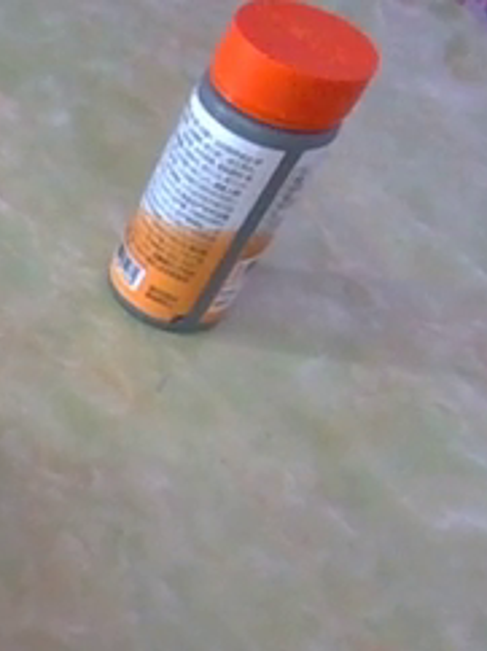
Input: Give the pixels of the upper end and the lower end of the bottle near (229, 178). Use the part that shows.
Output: (323, 11) and (148, 322)
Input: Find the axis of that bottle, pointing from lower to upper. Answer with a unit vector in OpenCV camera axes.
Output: (0.43, -0.73, -0.53)
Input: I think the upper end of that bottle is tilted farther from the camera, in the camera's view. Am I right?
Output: no
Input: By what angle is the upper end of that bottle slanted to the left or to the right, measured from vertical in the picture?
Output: 29 degrees right
